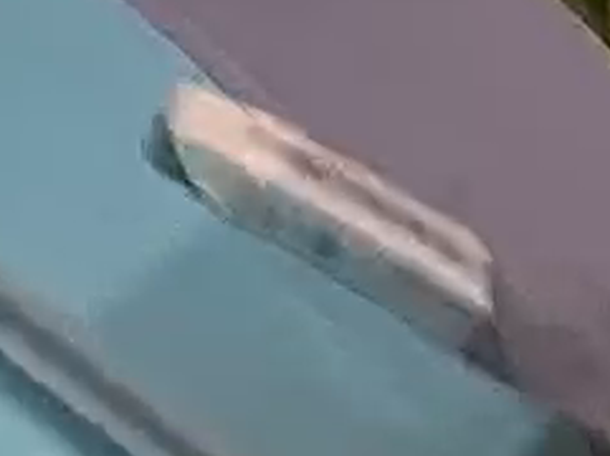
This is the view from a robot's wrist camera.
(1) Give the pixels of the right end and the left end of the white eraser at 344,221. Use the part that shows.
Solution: 521,337 and 160,113
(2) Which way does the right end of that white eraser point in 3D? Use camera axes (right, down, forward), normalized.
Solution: [0.87, 0.48, 0.15]
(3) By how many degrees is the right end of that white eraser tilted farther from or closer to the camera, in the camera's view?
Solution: Farther from the camera by 10 degrees
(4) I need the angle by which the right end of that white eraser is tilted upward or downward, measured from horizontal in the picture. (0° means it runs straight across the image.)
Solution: Downward by 32 degrees
